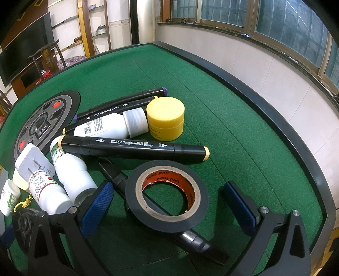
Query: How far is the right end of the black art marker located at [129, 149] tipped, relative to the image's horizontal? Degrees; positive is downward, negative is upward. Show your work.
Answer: Ends: right [209, 155]; left [51, 141]
Result: 5
